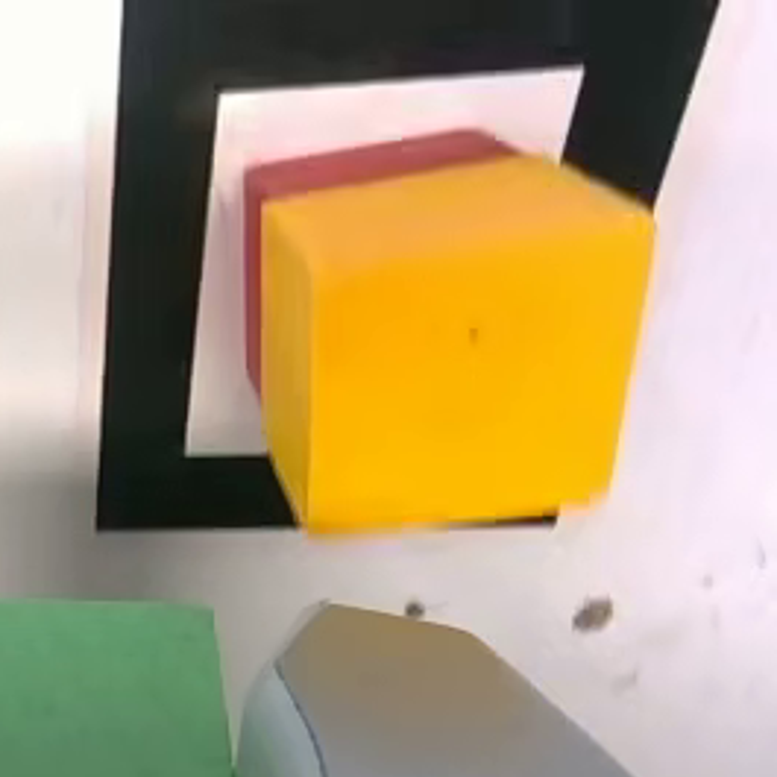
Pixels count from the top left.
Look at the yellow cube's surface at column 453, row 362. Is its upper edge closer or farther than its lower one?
closer
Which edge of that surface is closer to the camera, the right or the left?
the left edge
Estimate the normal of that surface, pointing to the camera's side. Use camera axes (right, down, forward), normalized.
[0.26, 0.38, -0.88]
